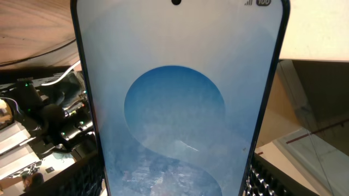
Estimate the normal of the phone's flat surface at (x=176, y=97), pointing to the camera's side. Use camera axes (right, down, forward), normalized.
(-0.06, 0.37, -0.93)
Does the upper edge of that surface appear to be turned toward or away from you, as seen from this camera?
toward
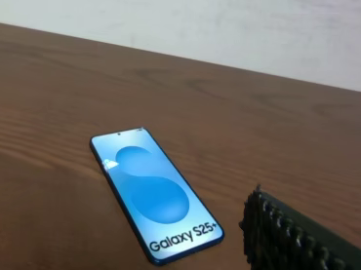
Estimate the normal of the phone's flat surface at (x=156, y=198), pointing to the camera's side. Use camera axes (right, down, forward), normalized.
(0.23, -0.77, -0.60)
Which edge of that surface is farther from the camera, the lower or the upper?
upper
